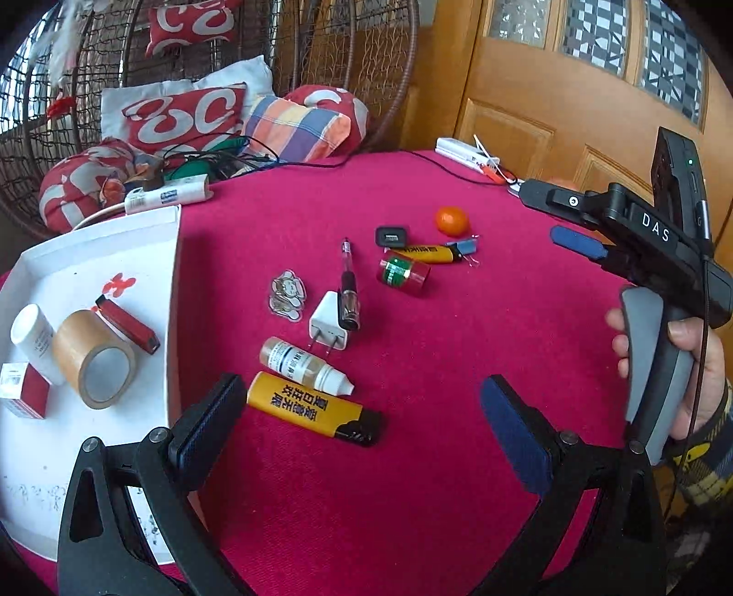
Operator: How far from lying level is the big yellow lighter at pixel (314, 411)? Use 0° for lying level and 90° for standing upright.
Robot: 0°
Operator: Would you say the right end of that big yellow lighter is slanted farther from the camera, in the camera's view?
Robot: No
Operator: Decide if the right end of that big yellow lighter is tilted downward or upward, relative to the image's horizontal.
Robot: Down
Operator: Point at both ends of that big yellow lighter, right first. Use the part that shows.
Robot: (380, 430) and (249, 387)
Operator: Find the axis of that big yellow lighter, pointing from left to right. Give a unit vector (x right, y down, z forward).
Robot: x=0.96, y=0.26, z=-0.08
